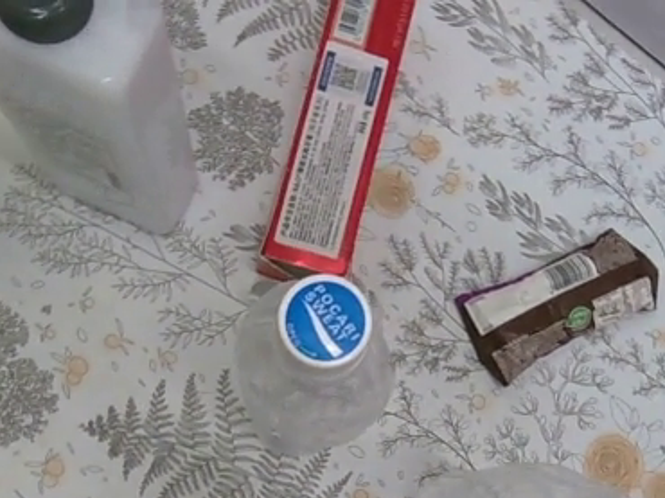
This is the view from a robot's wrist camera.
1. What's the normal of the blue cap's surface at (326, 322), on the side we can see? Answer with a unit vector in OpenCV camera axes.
x=0.11, y=-0.29, z=-0.95
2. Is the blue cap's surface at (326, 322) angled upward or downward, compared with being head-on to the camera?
Upward.
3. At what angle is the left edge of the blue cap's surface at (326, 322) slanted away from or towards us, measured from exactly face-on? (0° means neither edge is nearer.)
Towards us by 6°.
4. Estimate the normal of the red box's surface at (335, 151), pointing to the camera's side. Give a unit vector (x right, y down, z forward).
x=0.09, y=-0.29, z=-0.95
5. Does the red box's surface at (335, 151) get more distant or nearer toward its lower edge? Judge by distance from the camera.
Nearer.
